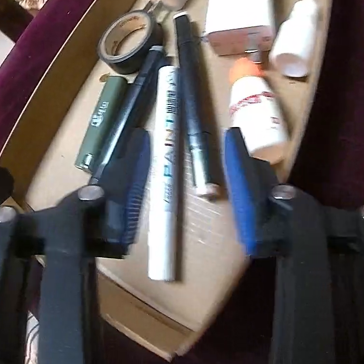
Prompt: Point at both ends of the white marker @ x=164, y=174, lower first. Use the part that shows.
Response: x=161, y=280 and x=168, y=65

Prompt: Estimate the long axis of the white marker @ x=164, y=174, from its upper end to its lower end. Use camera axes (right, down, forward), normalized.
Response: [-0.01, 0.99, -0.14]

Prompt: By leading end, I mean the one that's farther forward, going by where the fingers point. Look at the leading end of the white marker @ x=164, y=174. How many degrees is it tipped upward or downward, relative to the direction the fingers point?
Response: upward by 43°

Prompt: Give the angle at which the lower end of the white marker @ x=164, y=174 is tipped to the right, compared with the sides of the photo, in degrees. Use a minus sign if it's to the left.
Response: -2

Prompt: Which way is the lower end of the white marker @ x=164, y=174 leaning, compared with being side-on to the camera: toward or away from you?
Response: toward me

